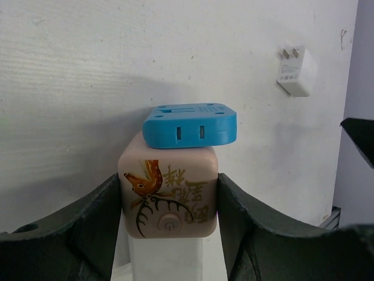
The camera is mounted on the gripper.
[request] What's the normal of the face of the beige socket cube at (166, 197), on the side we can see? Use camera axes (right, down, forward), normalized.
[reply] x=0.09, y=0.22, z=-0.97
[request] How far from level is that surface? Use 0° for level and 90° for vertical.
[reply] 39°
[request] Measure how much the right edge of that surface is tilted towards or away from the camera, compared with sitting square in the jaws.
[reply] 4° away from the camera
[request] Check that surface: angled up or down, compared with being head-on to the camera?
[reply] Down
